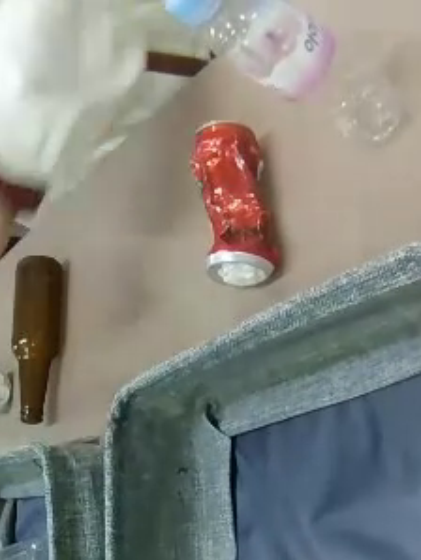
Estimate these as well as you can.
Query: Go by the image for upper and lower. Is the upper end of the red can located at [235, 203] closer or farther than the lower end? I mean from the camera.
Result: farther
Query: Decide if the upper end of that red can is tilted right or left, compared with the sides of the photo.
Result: left
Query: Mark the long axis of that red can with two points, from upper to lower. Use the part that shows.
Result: [220, 121] and [248, 286]
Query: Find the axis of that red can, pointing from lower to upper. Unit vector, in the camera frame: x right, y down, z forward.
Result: (-0.10, -0.89, 0.44)
